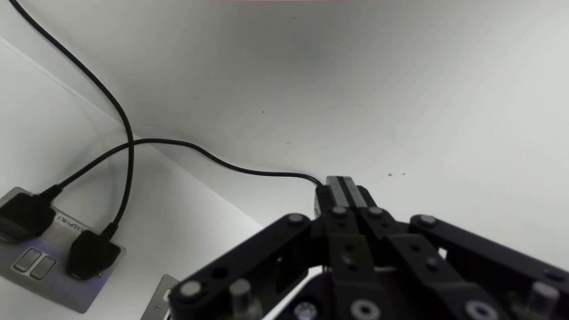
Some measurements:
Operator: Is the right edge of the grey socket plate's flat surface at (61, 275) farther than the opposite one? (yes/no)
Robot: Yes.
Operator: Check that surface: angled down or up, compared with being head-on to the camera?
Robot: Up.
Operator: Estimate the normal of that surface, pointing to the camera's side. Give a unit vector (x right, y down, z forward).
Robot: (0.67, -0.49, -0.56)
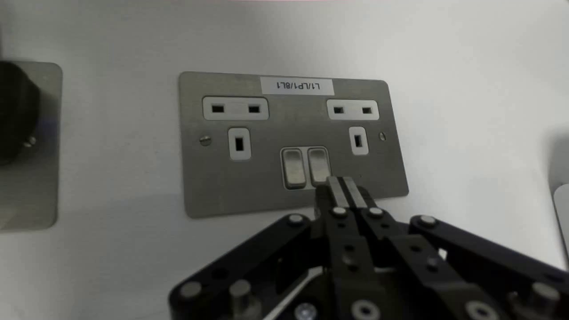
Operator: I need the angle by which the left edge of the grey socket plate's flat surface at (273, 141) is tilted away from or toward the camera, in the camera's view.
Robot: 16° toward the camera.
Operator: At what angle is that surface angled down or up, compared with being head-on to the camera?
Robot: 18° up.
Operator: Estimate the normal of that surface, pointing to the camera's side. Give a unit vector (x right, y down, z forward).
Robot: (0.30, -0.24, -0.93)
